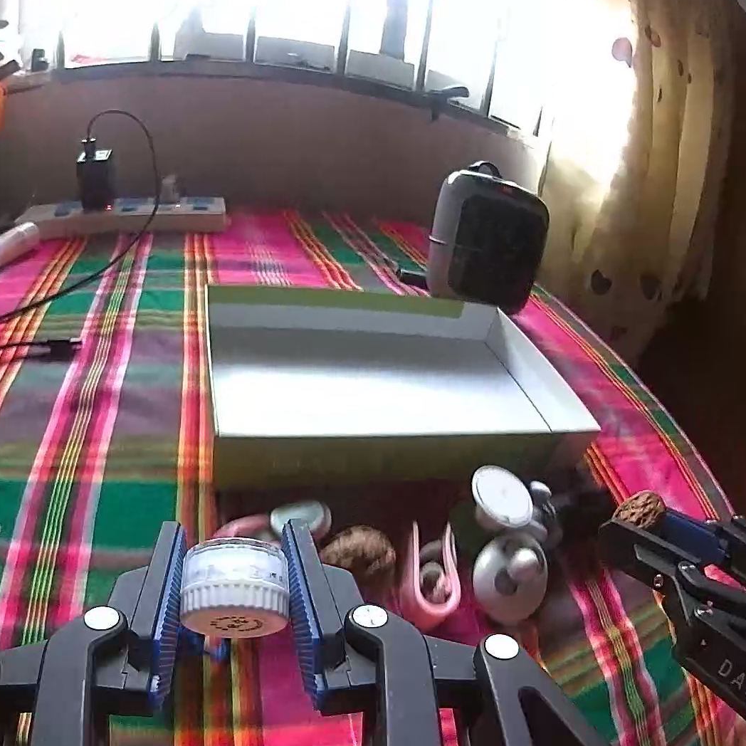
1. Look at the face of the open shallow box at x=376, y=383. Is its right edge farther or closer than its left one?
farther
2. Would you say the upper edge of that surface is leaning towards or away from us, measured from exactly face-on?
away from us
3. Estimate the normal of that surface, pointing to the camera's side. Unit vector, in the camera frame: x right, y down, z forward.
[0.26, -0.79, -0.56]
